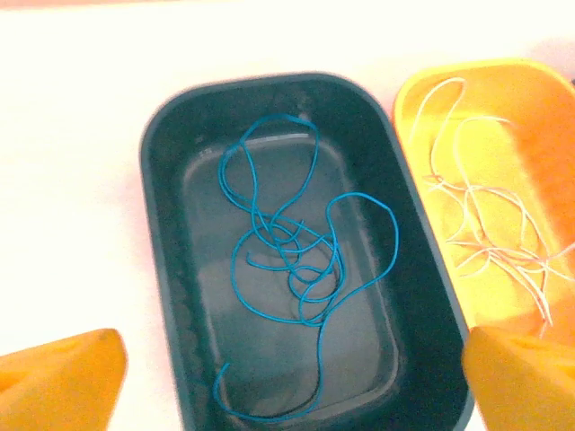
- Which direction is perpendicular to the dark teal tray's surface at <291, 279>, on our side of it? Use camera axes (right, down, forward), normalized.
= (0.14, -0.28, -0.95)
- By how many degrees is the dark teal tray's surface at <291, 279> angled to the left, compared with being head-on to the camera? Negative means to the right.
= -9
